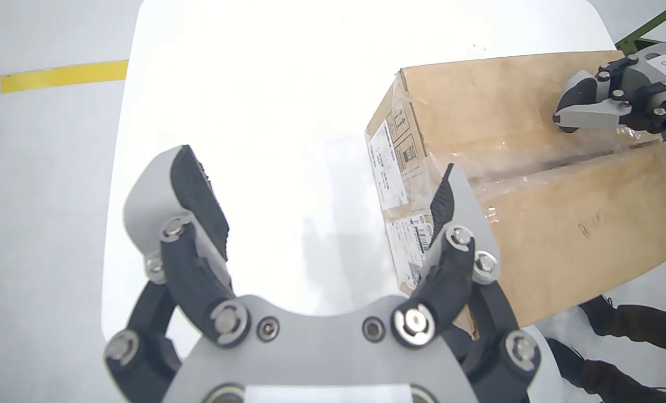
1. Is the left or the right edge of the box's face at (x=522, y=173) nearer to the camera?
The left edge.
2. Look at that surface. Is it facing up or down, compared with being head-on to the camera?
Up.
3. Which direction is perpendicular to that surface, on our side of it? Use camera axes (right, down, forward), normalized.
x=0.10, y=-0.10, z=-0.99
